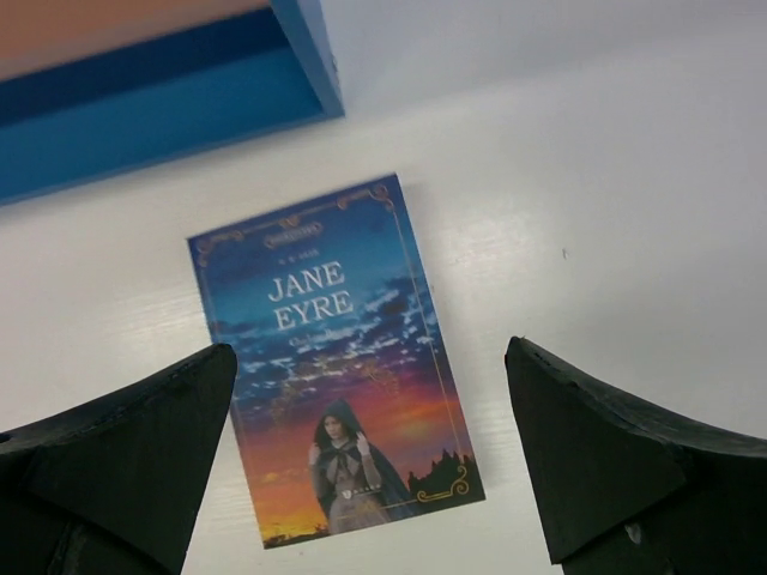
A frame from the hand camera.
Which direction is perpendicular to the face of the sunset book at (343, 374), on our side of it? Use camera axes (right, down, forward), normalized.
[-0.10, -0.03, -0.99]

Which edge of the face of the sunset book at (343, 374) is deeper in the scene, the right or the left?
left

